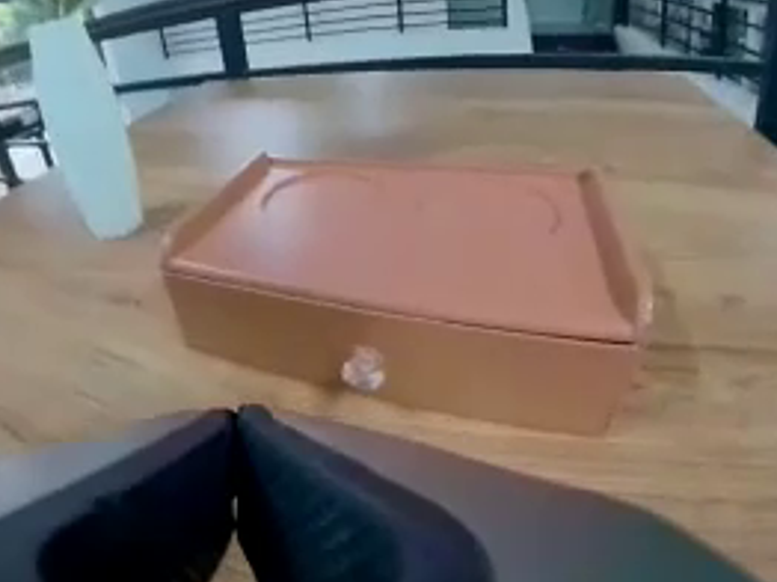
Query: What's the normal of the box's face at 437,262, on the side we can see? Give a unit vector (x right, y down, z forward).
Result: [0.00, -0.71, -0.71]
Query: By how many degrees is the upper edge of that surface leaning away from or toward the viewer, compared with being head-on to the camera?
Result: 49 degrees away
